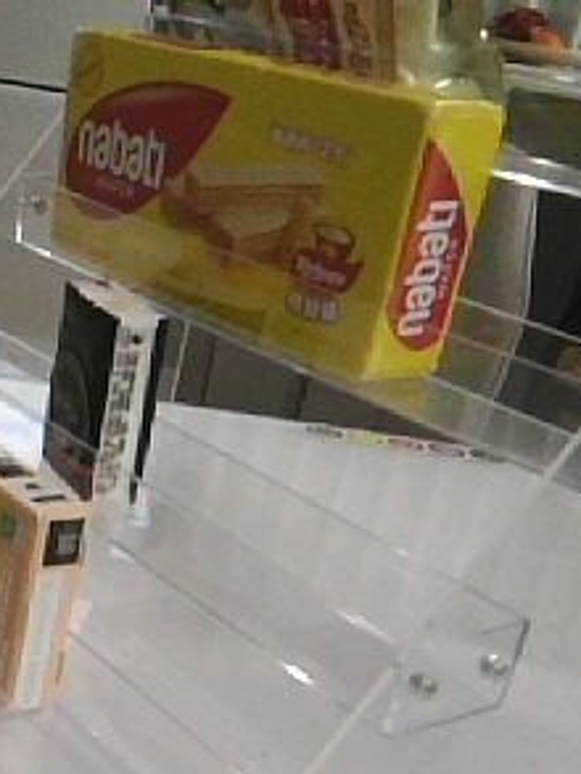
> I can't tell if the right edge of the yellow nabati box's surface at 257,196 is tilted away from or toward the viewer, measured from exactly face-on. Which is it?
Toward
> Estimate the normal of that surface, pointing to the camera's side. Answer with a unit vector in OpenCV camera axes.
x=-0.71, y=0.06, z=-0.70
